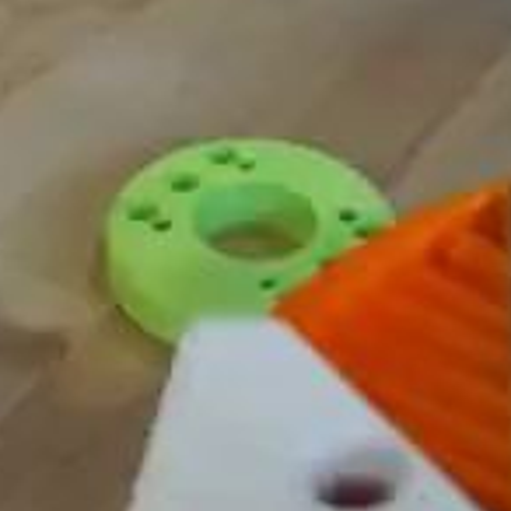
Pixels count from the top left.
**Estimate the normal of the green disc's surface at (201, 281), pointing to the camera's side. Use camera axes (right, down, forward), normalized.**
x=0.04, y=-0.74, z=-0.67

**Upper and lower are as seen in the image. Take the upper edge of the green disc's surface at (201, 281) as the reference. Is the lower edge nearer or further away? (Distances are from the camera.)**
nearer

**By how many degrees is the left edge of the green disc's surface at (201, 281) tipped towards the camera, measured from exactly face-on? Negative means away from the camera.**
1

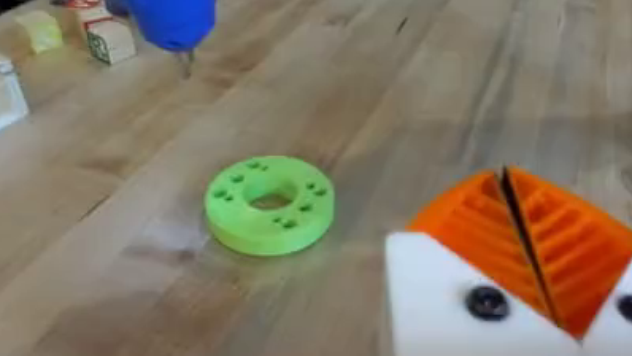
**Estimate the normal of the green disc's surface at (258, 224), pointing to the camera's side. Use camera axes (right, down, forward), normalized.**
x=-0.01, y=-0.77, z=-0.64

